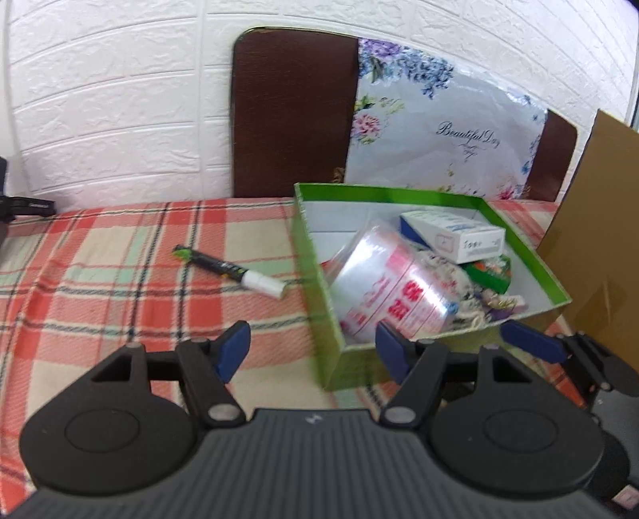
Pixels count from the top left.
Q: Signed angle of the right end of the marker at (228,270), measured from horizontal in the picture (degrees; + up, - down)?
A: -22
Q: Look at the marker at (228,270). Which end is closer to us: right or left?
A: The right end
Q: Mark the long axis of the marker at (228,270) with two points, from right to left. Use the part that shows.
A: (284,292) and (174,248)
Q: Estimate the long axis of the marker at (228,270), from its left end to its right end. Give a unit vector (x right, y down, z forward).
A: [0.92, 0.30, -0.24]
